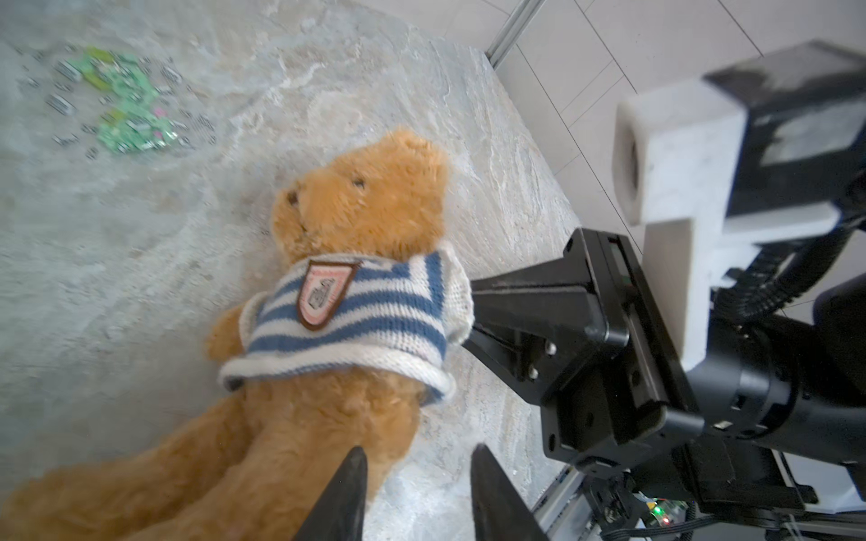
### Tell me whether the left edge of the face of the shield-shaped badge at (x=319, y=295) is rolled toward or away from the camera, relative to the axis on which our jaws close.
away from the camera

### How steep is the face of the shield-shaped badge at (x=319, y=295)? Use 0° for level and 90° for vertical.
51 degrees

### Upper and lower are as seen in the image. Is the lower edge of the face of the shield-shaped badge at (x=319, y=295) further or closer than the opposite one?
closer

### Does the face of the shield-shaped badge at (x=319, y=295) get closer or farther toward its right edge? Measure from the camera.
closer

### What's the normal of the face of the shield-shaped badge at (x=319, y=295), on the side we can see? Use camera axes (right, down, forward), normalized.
(-0.32, -0.52, -0.79)

